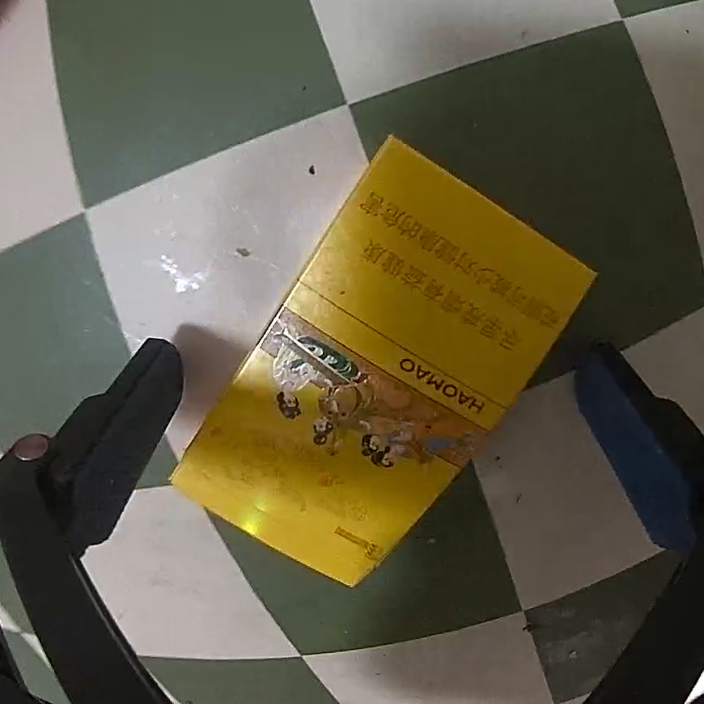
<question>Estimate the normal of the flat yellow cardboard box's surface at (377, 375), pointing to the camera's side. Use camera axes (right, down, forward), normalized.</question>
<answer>(-0.07, 0.23, -0.97)</answer>
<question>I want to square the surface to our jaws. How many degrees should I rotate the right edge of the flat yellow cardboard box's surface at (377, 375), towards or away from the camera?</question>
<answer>Turn it away from the camera by 2°</answer>
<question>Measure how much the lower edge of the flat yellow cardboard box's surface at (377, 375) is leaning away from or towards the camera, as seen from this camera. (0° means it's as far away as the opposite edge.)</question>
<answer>Away from the camera by 16°</answer>
